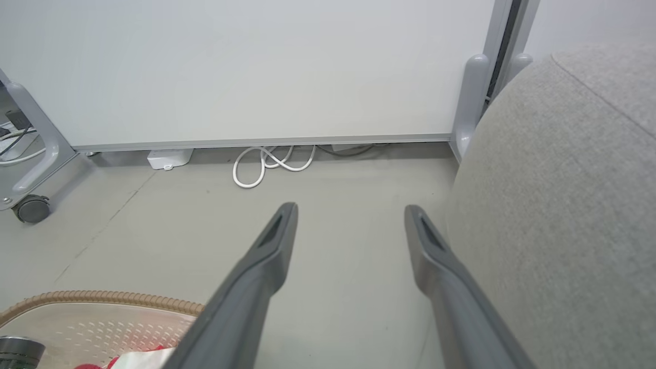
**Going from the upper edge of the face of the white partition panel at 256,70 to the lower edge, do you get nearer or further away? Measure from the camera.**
further away

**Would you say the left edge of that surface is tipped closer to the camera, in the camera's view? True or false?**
false

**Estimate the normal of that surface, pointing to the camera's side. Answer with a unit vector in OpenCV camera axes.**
[-0.09, 0.67, -0.74]

